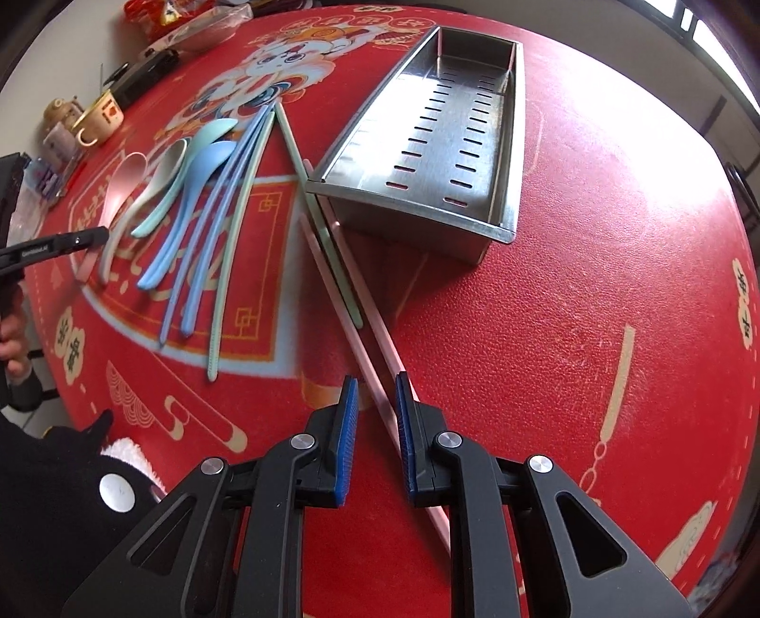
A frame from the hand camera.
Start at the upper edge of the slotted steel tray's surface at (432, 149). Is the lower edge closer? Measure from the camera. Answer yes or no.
Yes.
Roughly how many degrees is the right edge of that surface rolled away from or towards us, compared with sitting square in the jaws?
Towards us by 5°.
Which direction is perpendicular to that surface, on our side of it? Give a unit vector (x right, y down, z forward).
[-0.06, -0.31, -0.95]
